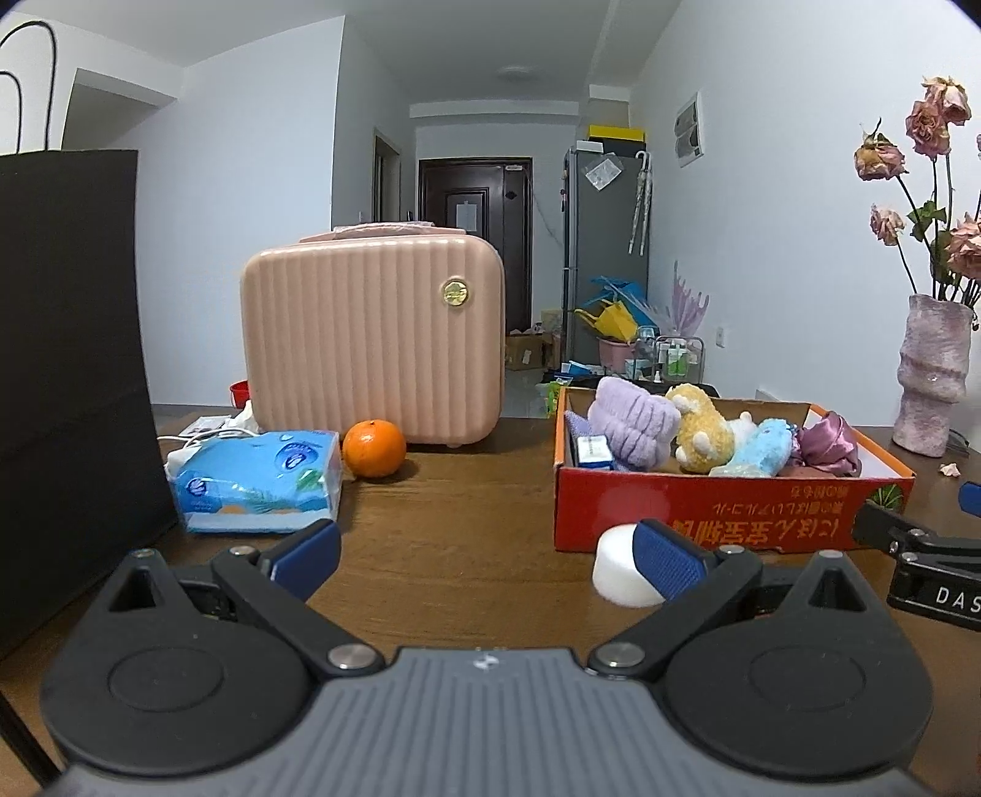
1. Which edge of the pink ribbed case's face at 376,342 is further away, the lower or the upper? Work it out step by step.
Normal (right, down, forward): x=-0.02, y=0.27, z=-0.96
Result: Lower.
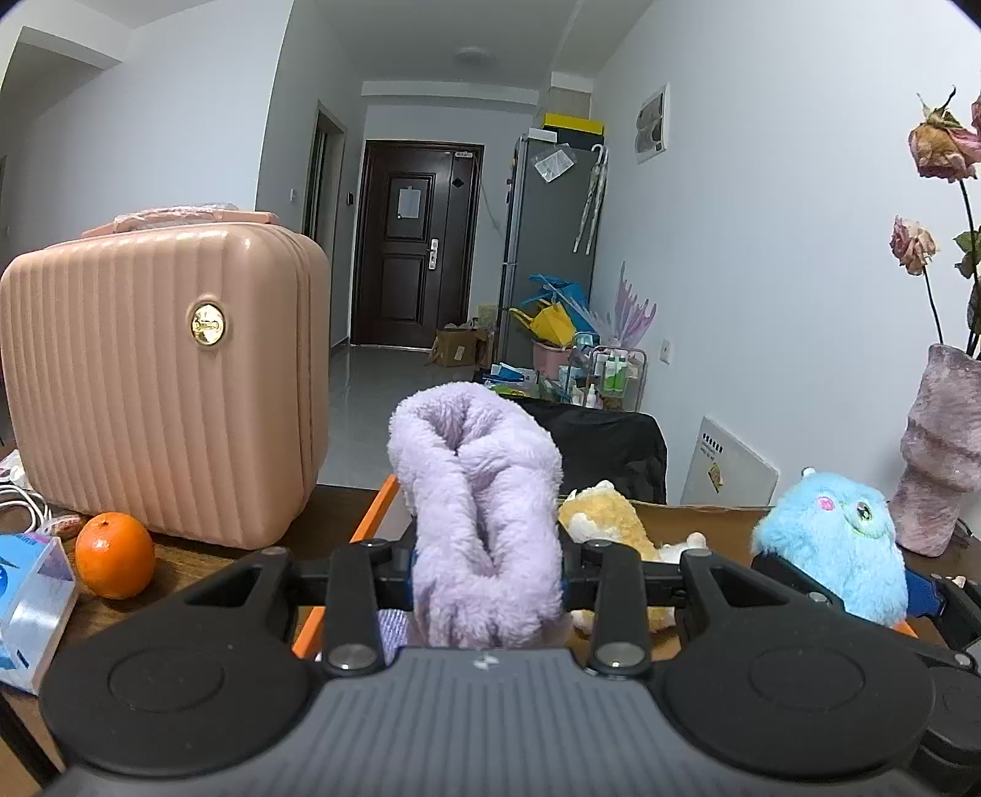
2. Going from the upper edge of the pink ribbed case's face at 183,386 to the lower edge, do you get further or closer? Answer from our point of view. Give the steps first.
Normal (right, down, forward): x=0.09, y=0.30, z=-0.95
Result: Further.
